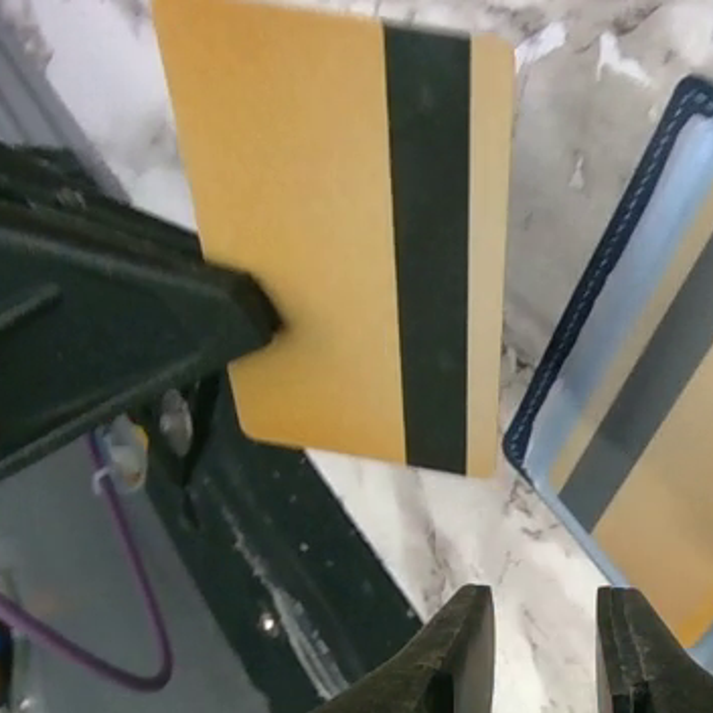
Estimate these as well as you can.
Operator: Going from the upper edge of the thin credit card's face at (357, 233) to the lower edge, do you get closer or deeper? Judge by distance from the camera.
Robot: Deeper
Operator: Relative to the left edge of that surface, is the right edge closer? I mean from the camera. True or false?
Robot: True
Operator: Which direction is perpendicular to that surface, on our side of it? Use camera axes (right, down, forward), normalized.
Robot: (-0.34, 0.56, -0.76)
